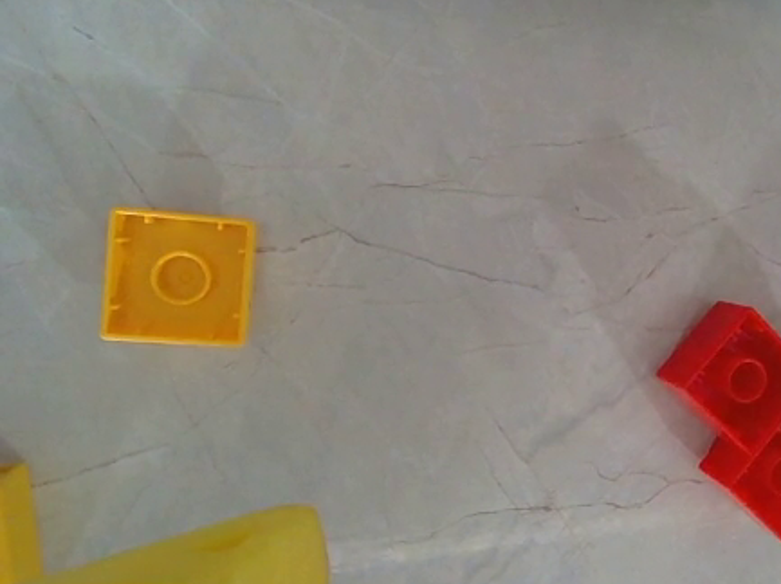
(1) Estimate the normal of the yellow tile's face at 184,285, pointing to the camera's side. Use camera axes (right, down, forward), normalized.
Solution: (0.04, 0.09, -1.00)
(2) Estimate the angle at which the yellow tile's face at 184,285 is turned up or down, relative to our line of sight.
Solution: Down by 5 degrees
